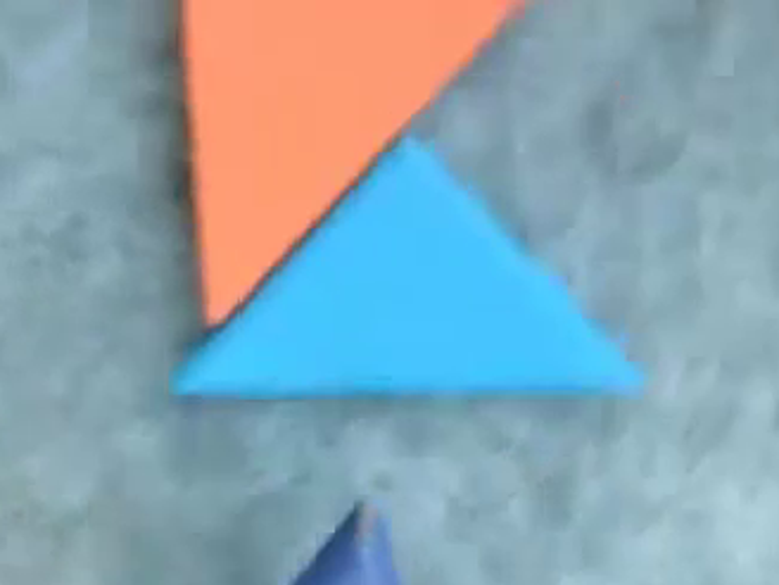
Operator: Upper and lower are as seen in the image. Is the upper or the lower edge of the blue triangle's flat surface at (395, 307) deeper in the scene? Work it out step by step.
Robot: Normal (right, down, forward): x=0.06, y=0.27, z=-0.96
Result: Lower
